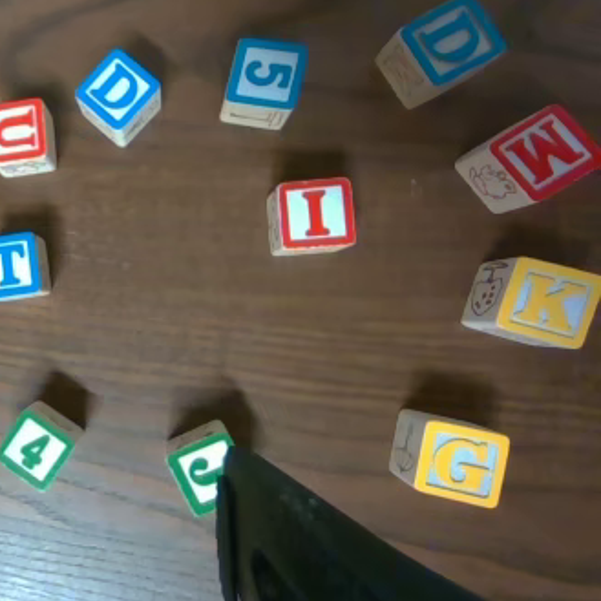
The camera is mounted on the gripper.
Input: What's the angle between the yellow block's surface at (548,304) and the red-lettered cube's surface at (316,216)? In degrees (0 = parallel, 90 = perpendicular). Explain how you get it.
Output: Normal (right, down, forward): x=0.19, y=-0.01, z=-0.98
Other normal: x=0.19, y=-0.02, z=-0.98
Result: 0 degrees.
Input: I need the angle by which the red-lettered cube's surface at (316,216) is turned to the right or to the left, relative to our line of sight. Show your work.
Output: Normal (right, down, forward): x=0.19, y=-0.02, z=-0.98
Result: 12 degrees right.
